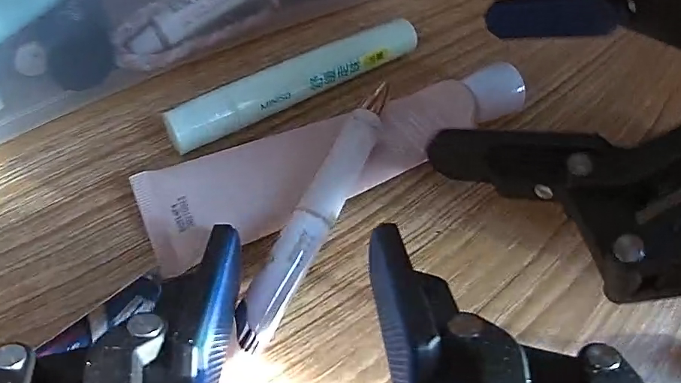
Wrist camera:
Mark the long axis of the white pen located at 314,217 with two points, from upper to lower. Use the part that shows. 385,83 and 241,347
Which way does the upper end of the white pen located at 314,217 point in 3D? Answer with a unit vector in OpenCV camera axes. [0.41, -0.80, 0.44]
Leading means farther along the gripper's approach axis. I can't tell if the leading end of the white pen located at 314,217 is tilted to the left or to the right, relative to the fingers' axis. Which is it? right
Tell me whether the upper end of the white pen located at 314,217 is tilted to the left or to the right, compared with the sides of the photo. right
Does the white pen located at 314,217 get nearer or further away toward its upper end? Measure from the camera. further away
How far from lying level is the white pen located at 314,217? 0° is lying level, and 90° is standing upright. 4 deg
